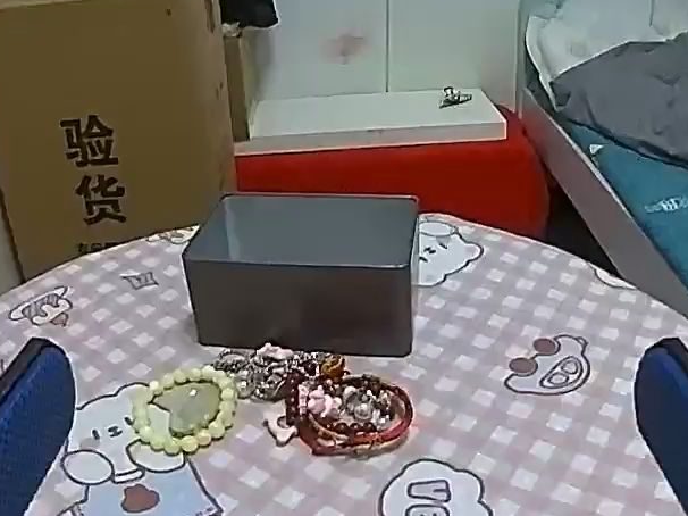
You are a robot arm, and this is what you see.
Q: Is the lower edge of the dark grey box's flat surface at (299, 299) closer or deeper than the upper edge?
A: deeper
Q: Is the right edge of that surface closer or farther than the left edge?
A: closer
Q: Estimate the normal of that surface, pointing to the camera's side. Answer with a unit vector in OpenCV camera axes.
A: x=-0.14, y=0.51, z=-0.85
